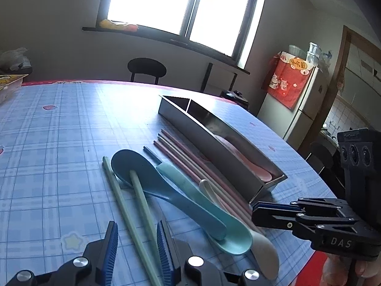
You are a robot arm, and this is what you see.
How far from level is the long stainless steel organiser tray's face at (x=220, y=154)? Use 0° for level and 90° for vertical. 81°.
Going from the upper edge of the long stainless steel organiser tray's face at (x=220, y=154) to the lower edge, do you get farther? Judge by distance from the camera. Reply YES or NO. YES
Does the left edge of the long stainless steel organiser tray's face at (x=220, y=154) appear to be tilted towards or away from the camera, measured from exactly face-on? Away.
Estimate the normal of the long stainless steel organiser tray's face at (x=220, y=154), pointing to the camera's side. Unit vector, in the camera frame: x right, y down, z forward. x=-0.78, y=0.18, z=-0.60
